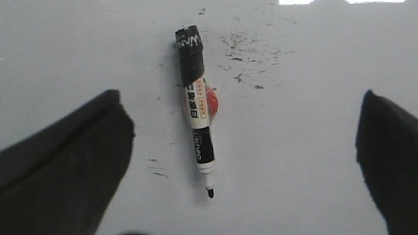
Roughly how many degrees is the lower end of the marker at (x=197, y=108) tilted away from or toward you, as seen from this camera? away from me by 14°
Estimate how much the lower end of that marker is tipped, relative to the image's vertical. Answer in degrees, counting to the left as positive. -8
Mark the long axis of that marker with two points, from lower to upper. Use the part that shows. (x=210, y=197) and (x=185, y=26)
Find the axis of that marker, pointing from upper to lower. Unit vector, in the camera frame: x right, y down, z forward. (0.16, 0.95, 0.26)
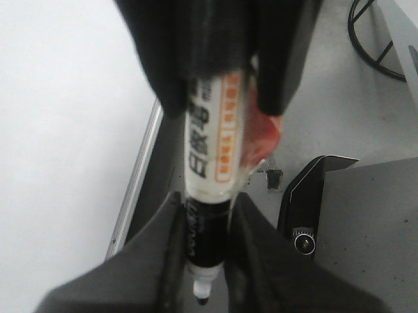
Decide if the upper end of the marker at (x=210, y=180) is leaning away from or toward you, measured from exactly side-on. toward me
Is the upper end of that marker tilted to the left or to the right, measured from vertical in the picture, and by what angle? to the right by 5°
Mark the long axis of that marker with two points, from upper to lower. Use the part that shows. (x=220, y=68) and (x=200, y=304)
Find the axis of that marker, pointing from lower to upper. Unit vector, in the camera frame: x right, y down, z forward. (0.06, -0.80, -0.60)
